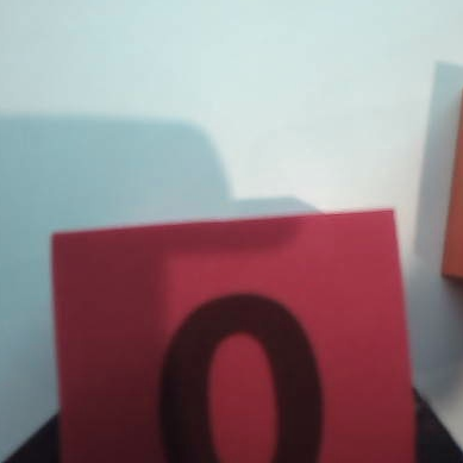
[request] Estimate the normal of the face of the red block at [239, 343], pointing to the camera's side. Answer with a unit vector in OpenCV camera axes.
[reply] x=-0.01, y=0.01, z=-1.00
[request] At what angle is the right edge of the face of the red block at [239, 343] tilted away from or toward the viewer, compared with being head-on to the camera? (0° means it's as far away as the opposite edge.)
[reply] away from the viewer by 1°
